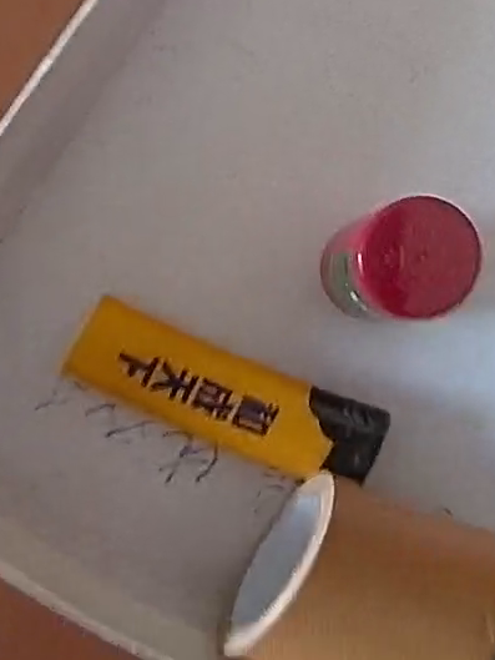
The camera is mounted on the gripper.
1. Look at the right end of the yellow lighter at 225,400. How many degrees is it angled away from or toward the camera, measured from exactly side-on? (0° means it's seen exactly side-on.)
Away by 8 degrees.
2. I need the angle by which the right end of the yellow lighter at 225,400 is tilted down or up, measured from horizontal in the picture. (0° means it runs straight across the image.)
Down by 23 degrees.
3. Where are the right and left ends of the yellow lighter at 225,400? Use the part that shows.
377,456 and 80,331
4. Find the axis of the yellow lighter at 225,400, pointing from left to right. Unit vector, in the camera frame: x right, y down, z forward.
(0.90, 0.42, 0.11)
